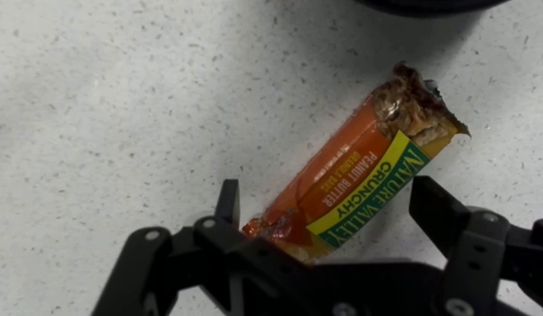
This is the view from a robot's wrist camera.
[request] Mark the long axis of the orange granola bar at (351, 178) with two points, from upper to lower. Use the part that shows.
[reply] (441, 87) and (270, 262)
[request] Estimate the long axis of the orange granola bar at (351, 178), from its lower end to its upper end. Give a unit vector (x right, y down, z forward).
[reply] x=0.65, y=-0.73, z=-0.19
